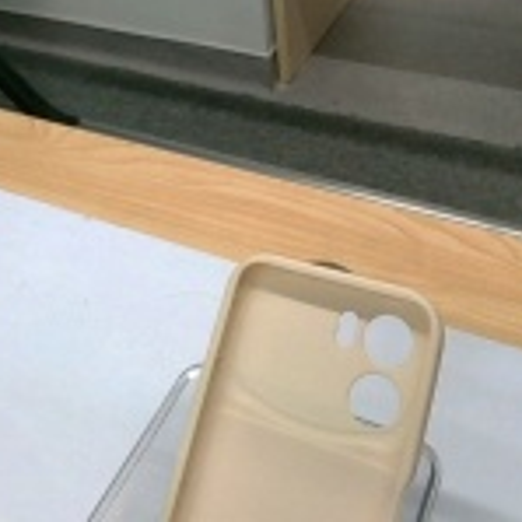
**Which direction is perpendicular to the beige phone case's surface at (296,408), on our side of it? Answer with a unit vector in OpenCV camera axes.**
x=-0.25, y=-0.21, z=-0.95

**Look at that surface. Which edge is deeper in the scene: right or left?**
the left edge

